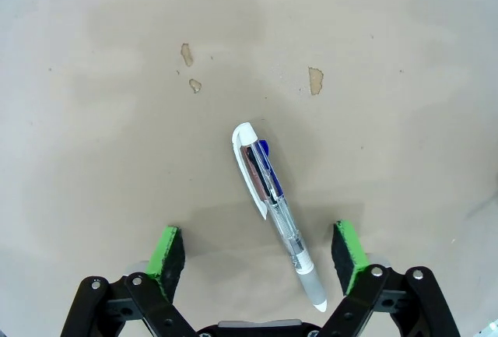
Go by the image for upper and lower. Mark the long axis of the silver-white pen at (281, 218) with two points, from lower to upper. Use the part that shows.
(325, 311) and (236, 126)
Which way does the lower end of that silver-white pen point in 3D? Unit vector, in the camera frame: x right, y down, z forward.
x=0.41, y=0.84, z=0.36
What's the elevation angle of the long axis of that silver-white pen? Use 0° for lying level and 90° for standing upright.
2 degrees
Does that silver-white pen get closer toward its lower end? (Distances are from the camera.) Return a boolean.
False
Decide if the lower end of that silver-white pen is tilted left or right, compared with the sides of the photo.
Right
